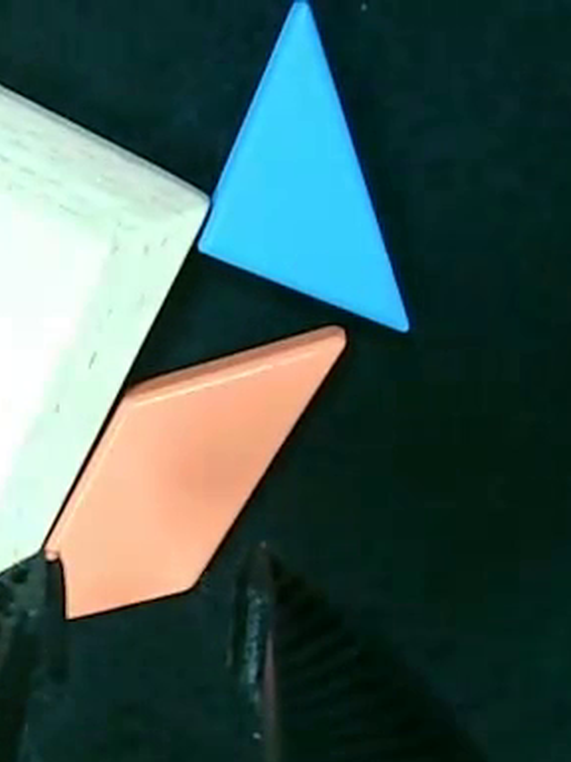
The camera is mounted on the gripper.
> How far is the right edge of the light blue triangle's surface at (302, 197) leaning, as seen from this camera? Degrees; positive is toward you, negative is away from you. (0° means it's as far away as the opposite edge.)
-8
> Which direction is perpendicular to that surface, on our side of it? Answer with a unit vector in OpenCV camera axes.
x=0.12, y=0.32, z=-0.94
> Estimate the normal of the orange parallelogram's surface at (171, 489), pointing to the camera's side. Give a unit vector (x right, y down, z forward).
x=0.14, y=0.35, z=-0.93
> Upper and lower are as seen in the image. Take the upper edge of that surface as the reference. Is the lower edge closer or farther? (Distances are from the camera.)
Farther
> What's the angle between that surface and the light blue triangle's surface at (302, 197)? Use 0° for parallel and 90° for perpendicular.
3°
